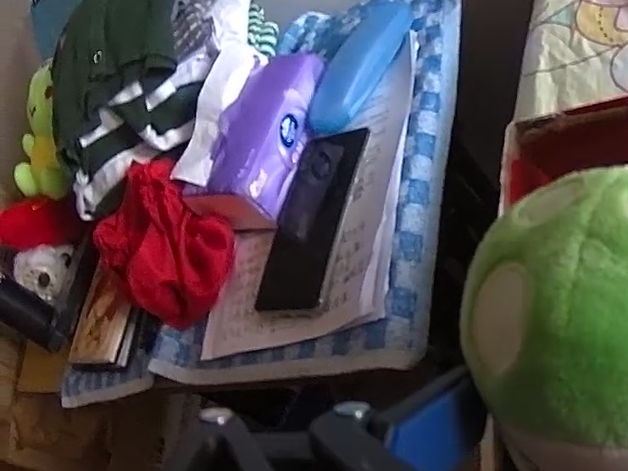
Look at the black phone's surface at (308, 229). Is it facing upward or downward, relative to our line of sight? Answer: up
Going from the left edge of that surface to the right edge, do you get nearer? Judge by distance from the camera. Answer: yep
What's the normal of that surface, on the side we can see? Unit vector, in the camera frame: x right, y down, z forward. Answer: [-0.62, -0.50, -0.60]
